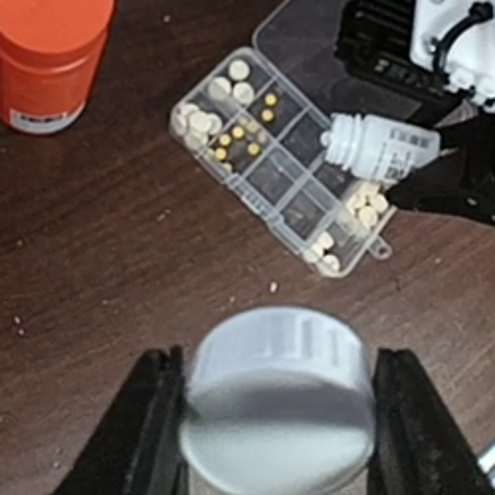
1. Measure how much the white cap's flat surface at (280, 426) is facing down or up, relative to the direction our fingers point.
Up by 20°
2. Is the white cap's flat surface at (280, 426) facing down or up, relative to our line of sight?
Down
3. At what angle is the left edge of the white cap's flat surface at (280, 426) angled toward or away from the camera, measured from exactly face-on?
Away by 3°
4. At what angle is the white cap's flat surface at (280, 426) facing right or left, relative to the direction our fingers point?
Left by 3°
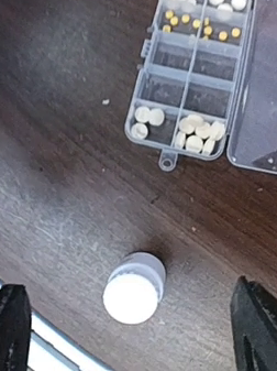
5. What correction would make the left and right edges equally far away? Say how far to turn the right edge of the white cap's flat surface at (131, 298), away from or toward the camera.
Turn it away from the camera by 7°
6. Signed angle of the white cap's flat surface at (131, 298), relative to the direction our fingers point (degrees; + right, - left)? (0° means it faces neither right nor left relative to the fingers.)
-8
